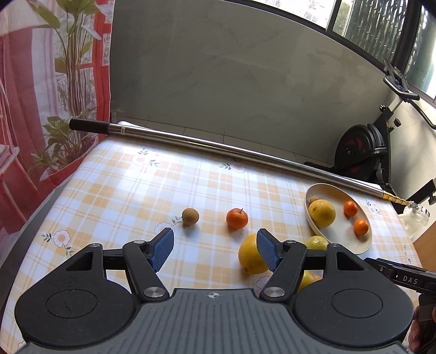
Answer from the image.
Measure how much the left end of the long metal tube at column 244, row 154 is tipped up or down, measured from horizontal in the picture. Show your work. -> Ends: left column 69, row 123; right column 411, row 205
Result: 14° up
